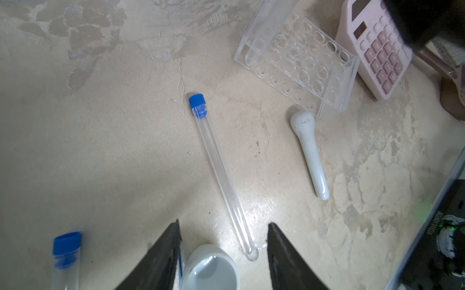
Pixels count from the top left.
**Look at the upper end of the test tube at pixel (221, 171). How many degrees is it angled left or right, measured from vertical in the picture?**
left by 20 degrees

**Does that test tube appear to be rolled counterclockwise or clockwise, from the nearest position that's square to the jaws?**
counterclockwise

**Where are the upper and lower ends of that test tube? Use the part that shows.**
(193, 95) and (253, 260)

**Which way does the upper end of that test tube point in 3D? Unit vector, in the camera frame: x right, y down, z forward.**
[-0.37, -0.93, -0.01]

